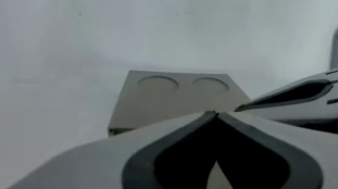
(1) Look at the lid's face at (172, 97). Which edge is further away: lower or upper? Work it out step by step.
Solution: Normal (right, down, forward): x=0.07, y=-0.85, z=-0.52
Result: upper
